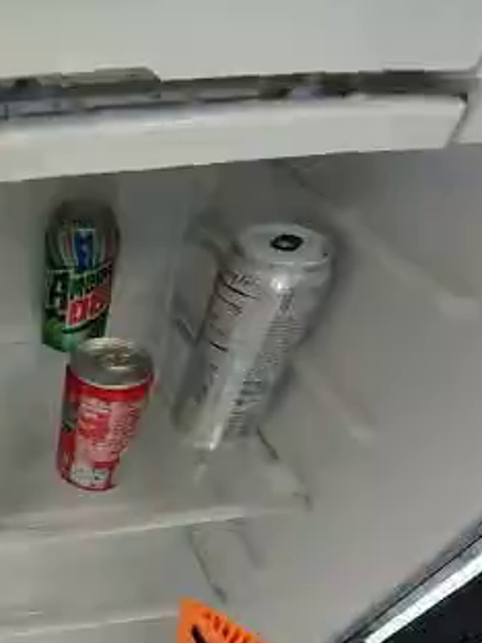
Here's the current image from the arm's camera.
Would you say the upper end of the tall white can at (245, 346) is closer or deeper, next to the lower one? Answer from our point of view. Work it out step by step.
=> Ends: upper (293, 222); lower (203, 451)
Axis, lower to upper (right, down, forward): (0.25, -0.86, -0.45)
Result: closer
